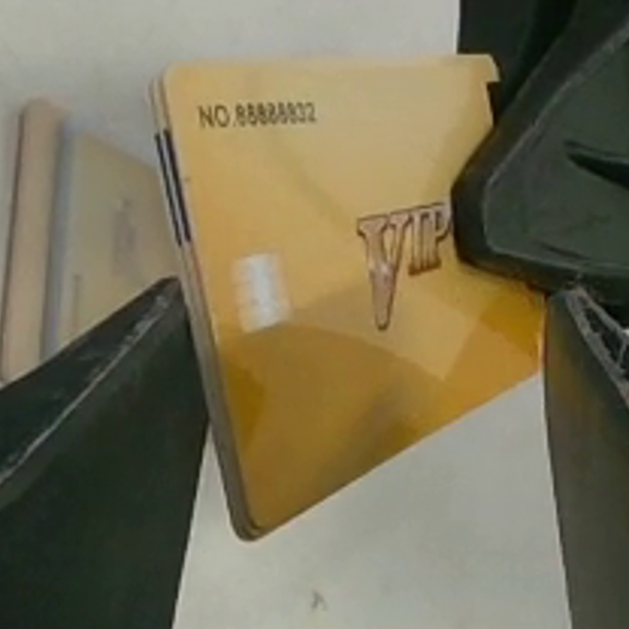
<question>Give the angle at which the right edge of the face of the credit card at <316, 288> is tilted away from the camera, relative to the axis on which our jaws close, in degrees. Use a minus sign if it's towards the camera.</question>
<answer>57</answer>
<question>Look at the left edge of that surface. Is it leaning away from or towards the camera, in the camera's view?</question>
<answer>Towards the camera.</answer>
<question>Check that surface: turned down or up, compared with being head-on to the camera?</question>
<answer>Up.</answer>
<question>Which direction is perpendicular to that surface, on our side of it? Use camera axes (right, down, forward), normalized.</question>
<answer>[0.78, -0.13, -0.61]</answer>
